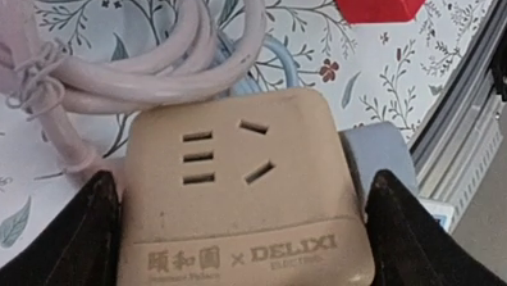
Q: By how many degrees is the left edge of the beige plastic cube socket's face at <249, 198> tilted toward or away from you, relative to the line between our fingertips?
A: 6° away.
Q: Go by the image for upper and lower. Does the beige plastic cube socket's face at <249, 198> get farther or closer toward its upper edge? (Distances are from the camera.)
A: Farther.
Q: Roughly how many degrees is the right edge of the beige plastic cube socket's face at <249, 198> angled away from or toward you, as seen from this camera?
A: 6° toward.
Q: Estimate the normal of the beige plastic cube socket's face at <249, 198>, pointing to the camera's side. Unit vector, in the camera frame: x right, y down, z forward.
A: x=-0.09, y=-0.51, z=-0.85
